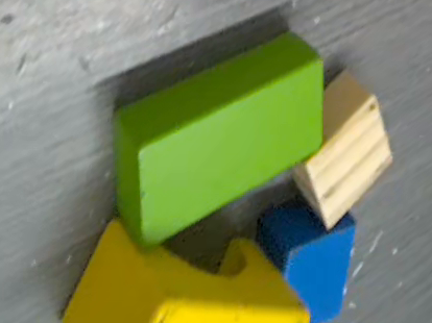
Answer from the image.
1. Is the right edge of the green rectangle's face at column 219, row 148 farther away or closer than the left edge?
farther away
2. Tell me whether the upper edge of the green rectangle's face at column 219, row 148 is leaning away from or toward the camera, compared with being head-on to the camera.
toward
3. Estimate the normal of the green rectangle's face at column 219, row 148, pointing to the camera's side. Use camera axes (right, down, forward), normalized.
x=0.54, y=0.54, z=-0.64
